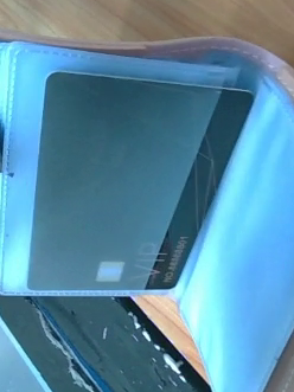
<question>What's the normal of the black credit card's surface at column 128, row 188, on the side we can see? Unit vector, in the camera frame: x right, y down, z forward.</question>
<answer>(0.12, 0.65, -0.75)</answer>
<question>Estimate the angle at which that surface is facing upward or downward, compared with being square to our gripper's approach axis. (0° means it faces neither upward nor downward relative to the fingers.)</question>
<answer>7° up</answer>
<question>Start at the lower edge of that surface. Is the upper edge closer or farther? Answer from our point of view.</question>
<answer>Closer</answer>
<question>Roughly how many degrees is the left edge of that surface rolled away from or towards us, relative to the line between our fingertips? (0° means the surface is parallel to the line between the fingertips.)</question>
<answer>7° towards</answer>
